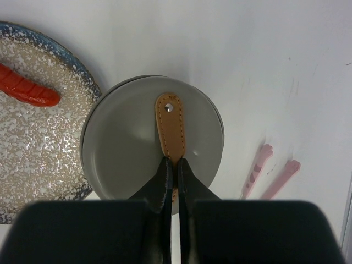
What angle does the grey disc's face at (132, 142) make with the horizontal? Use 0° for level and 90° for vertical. 7°
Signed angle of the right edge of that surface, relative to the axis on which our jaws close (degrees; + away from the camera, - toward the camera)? 15
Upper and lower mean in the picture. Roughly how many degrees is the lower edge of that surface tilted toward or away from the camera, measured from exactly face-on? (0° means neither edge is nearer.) 9° away from the camera
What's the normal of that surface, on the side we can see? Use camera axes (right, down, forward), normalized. x=0.25, y=0.11, z=-0.96
